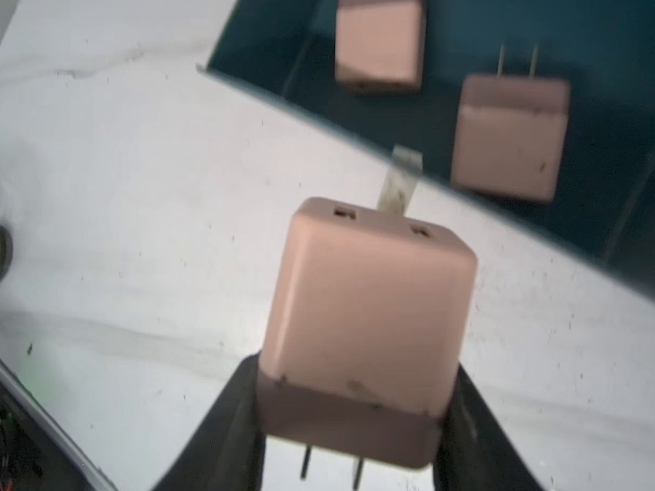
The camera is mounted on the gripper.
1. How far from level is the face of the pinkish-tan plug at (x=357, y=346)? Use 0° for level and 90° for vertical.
15°
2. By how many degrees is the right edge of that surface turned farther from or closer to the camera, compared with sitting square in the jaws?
closer to the camera by 2°
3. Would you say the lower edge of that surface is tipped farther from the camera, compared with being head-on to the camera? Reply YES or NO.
YES
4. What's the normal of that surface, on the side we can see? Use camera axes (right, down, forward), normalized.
[-0.10, 0.10, -0.99]
